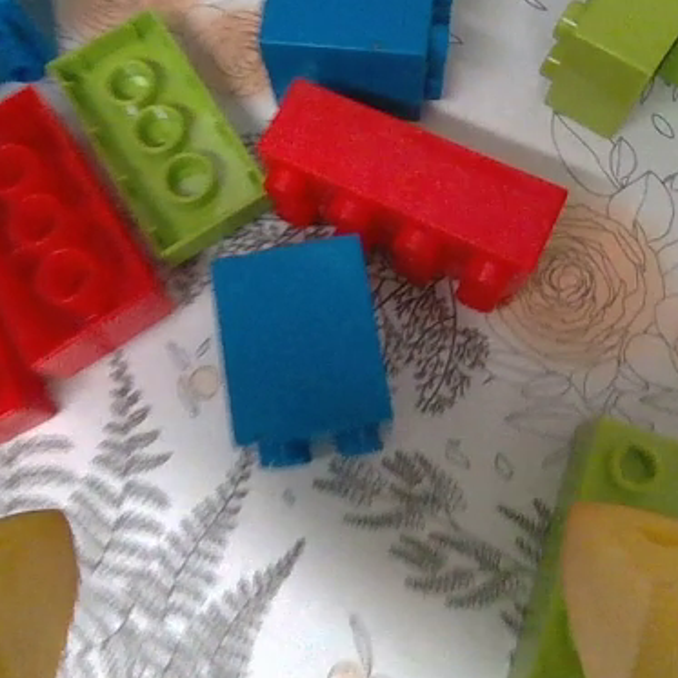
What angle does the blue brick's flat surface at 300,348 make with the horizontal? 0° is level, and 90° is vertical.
0 deg
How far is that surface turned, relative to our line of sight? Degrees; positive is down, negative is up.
-9
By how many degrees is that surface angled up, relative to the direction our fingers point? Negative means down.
41
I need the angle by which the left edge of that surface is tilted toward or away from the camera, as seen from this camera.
7 deg away
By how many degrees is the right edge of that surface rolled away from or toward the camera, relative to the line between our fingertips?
6 deg toward
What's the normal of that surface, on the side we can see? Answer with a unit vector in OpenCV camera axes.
(-0.07, -0.17, -0.98)
